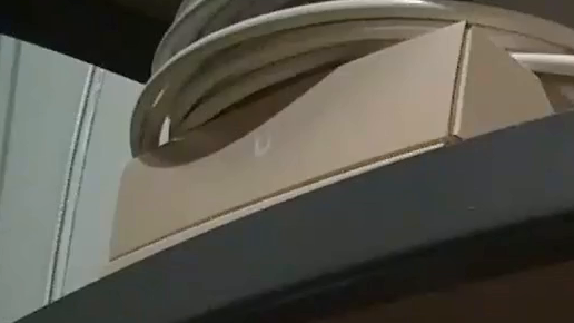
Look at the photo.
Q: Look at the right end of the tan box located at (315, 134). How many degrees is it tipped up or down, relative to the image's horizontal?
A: up by 23°
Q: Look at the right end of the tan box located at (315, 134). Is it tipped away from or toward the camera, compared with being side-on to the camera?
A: toward the camera
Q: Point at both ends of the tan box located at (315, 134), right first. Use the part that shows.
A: (536, 52) and (100, 237)
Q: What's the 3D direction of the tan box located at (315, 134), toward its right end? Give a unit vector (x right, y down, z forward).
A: [0.69, -0.28, -0.67]
